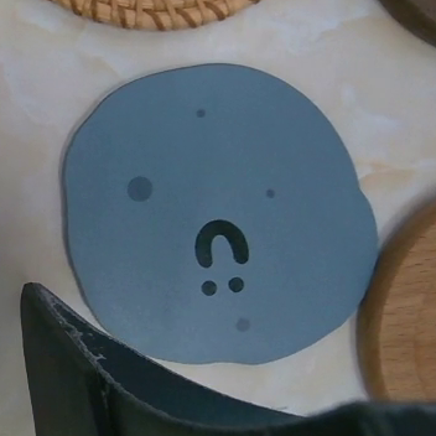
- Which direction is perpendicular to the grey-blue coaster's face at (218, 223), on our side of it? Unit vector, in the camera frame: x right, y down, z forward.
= (0.41, 0.03, -0.91)
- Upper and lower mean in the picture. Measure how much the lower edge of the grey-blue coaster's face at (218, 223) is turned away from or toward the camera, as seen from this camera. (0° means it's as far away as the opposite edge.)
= 2° away
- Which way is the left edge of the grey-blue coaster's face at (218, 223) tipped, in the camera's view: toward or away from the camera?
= Toward
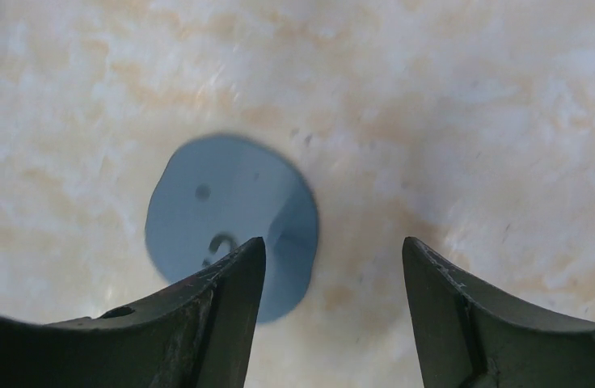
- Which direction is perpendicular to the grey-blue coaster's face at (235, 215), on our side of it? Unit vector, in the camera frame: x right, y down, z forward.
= (-0.22, 0.13, -0.97)
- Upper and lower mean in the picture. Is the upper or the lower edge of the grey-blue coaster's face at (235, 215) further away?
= Lower
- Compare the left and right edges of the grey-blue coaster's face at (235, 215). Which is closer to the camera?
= Right
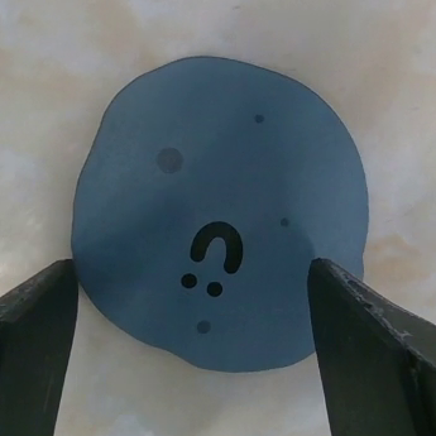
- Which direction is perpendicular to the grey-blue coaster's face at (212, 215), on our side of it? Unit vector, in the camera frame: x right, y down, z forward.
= (0.09, 0.15, -0.98)
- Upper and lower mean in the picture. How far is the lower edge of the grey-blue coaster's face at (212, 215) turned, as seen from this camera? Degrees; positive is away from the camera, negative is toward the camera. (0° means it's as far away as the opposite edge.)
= 8
